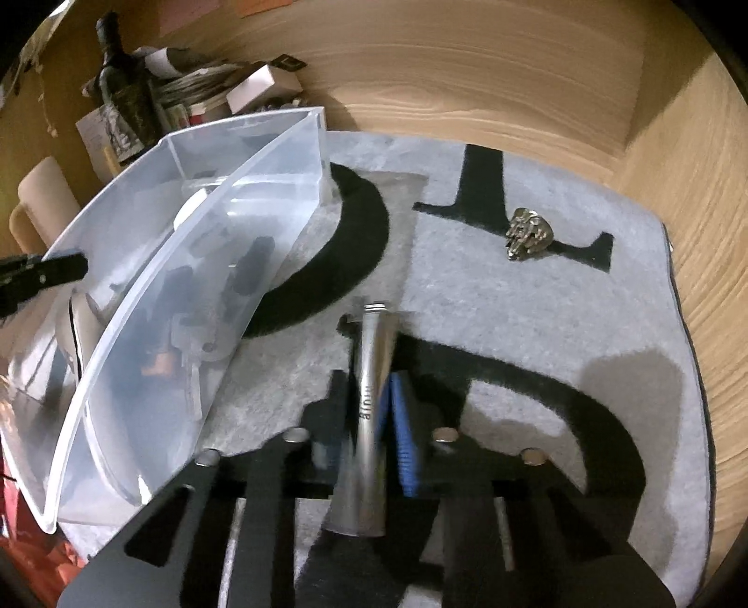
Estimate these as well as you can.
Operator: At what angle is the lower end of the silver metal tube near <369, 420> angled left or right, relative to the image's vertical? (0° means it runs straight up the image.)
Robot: 6 deg left
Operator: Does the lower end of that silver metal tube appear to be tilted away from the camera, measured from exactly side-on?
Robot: no
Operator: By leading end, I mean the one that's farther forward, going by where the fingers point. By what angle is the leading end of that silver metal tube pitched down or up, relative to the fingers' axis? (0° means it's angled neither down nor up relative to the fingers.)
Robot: 40 deg up
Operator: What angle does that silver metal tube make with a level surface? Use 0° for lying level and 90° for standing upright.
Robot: 0 deg
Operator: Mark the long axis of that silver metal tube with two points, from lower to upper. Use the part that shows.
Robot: <357, 536> and <379, 303>
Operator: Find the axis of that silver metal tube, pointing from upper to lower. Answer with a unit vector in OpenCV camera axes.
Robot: (-0.08, 0.80, -0.60)
